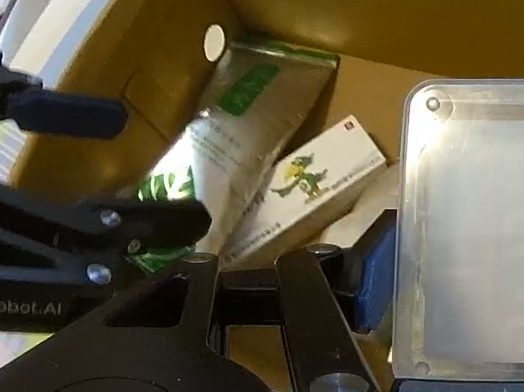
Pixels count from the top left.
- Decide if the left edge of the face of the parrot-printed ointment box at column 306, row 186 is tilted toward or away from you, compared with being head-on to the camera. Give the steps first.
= Normal (right, down, forward): (-0.38, -0.35, -0.86)
Result: Away.
